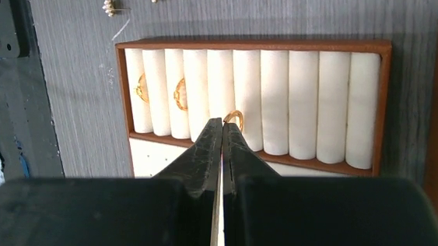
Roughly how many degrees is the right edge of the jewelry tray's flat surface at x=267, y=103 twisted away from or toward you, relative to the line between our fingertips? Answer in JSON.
{"direction": "toward", "degrees": 25}
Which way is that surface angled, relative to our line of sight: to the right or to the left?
left
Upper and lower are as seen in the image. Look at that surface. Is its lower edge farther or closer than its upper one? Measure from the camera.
farther
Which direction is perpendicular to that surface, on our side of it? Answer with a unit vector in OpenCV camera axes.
[-0.45, 0.32, -0.83]
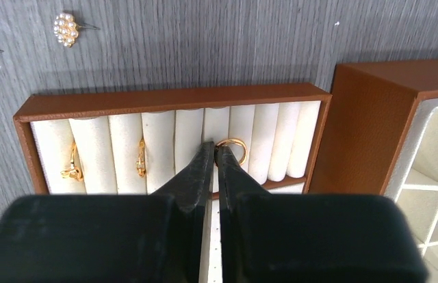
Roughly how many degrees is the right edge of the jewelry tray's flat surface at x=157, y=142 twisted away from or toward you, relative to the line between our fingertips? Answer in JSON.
{"direction": "away", "degrees": 19}
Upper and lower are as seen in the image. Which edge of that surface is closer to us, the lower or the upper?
the upper edge
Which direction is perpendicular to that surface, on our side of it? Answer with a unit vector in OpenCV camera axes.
[0.32, 0.49, -0.81]
